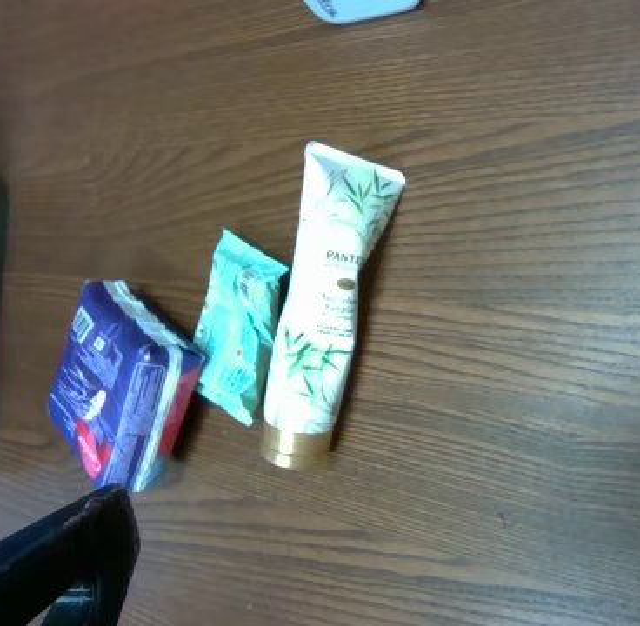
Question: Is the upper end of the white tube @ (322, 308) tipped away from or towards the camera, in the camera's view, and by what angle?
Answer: 6 deg towards.

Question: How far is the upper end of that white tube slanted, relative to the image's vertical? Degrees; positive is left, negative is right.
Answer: -12

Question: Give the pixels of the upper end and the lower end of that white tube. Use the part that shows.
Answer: (354, 151) and (289, 468)

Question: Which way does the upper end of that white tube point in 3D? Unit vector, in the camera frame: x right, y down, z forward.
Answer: x=0.20, y=-0.98, z=-0.10

